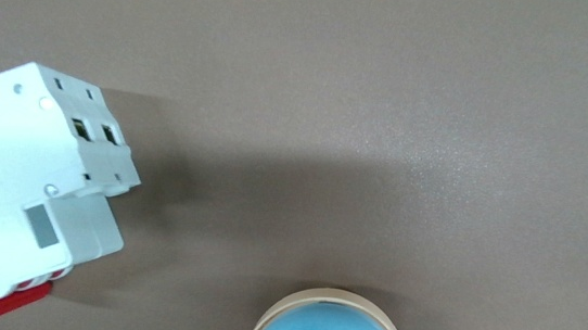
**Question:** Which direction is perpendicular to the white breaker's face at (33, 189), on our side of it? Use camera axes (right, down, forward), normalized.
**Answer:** (-0.08, -0.03, -1.00)

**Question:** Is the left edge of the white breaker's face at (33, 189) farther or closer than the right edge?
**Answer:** Farther.

